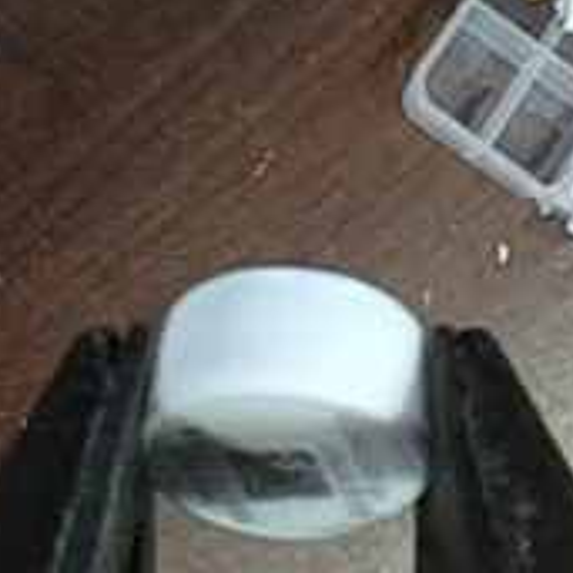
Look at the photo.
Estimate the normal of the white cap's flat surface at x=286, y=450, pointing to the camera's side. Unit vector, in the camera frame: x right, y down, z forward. x=-0.09, y=0.72, z=-0.69
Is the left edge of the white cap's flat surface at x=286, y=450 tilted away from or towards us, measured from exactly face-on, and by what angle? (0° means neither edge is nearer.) 9 degrees away from us
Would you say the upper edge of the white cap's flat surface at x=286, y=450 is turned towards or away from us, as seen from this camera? towards us
